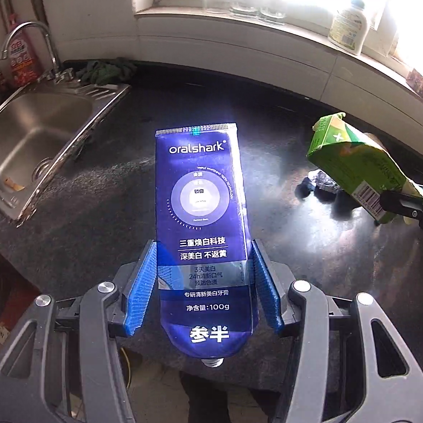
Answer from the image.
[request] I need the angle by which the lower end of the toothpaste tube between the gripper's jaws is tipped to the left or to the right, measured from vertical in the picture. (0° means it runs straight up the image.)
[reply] 4° right.
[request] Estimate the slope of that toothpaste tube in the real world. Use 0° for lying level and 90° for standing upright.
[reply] 12°.
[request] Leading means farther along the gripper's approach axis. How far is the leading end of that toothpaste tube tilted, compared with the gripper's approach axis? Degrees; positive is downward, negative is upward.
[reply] -54
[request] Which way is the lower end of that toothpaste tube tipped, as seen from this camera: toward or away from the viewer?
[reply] Toward.
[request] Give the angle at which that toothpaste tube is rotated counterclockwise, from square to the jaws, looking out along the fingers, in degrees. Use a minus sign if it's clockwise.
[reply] 4
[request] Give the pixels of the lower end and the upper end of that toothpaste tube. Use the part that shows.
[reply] (211, 364) and (196, 125)
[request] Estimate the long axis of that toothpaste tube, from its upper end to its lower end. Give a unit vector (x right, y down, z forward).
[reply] (0.07, 0.96, -0.25)
